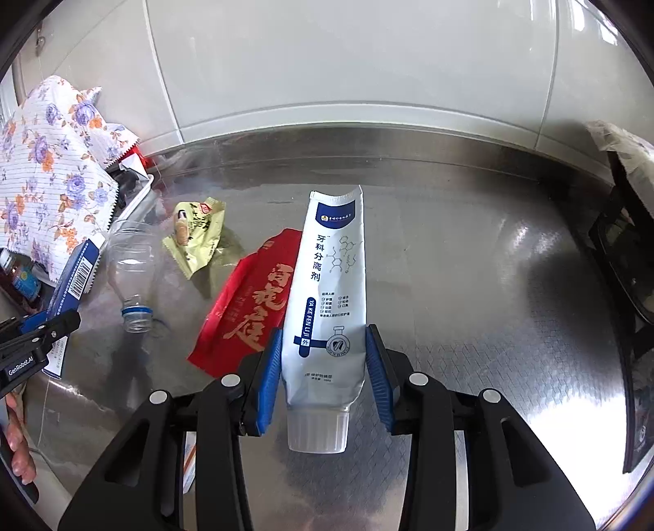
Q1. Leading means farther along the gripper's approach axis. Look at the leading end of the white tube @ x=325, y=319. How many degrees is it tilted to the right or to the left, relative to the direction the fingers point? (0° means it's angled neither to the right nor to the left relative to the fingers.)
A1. 5° right.

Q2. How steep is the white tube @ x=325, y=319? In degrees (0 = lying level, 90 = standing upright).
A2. 1°.

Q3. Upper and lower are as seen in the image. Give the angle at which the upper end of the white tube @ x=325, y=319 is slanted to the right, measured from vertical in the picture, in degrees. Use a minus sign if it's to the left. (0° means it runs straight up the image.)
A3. 5

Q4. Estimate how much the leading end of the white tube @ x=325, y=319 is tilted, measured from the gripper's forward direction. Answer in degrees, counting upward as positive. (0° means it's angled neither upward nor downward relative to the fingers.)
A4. 36

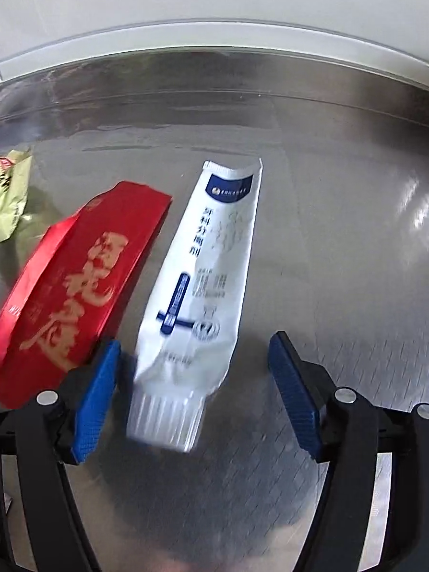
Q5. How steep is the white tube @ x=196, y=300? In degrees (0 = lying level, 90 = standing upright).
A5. 2°.

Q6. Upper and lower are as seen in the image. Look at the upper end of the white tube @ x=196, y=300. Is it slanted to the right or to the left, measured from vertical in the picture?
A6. Right.

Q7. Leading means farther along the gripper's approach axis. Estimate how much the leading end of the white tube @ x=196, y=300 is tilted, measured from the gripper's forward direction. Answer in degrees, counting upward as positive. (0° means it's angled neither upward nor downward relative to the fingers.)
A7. 39

